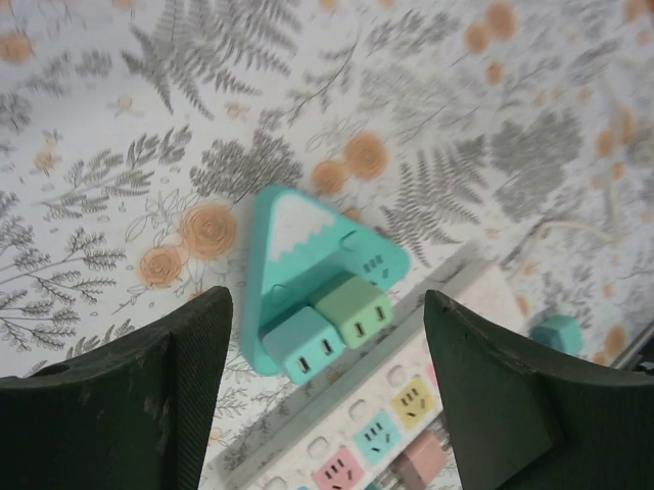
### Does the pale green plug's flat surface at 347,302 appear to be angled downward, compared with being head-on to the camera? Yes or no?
no

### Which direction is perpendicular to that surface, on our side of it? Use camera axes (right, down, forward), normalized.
x=-0.28, y=-0.80, z=-0.53

